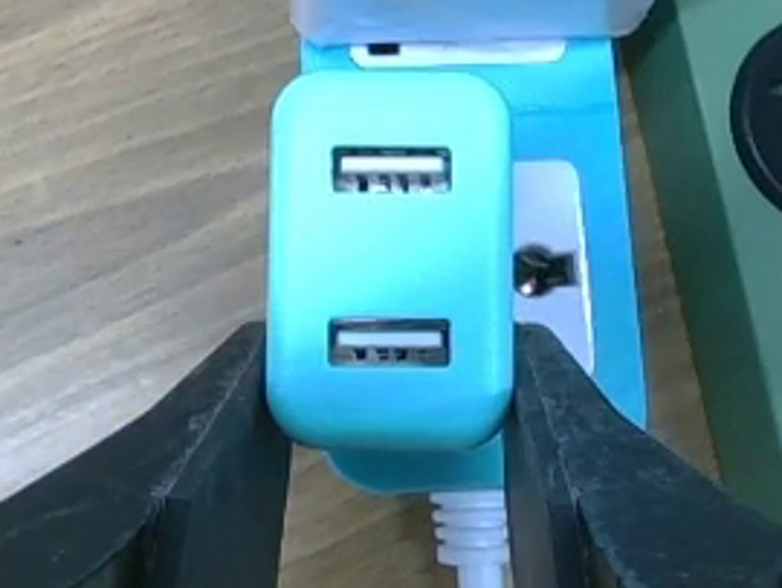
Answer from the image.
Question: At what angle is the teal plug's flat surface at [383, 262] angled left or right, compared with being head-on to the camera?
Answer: 0°

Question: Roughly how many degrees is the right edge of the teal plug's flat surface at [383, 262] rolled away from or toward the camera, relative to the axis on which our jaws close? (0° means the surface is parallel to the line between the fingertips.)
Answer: 3° away from the camera

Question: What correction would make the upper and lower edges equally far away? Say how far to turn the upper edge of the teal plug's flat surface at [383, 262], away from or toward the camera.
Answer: turn it 4° toward the camera

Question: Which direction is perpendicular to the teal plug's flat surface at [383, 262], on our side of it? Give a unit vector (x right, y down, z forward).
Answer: [0.01, -0.05, -1.00]

